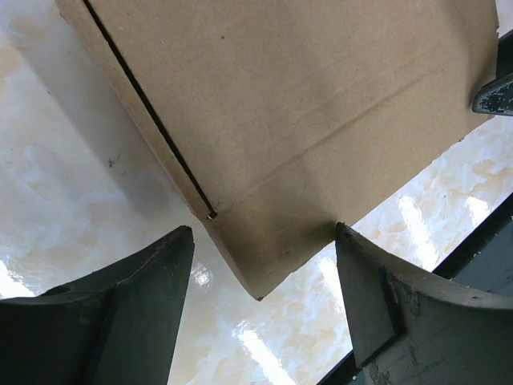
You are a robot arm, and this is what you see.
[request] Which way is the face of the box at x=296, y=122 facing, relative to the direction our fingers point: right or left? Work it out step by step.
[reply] Normal (right, down, forward): x=0.40, y=0.18, z=-0.90
Fingers: x=0.02, y=-0.76, z=0.65
Result: right
